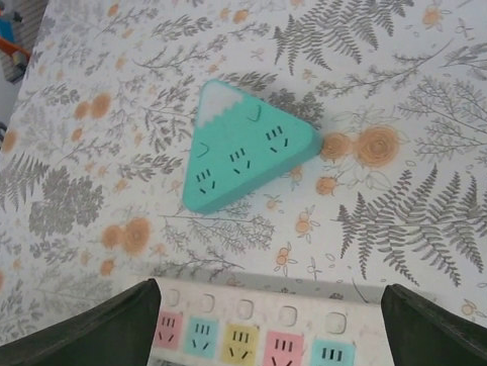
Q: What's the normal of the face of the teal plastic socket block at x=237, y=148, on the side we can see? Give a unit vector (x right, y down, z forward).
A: x=-0.45, y=-0.17, z=-0.88
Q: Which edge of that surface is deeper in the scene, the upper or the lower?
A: The upper edge
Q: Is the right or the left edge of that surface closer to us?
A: The right edge
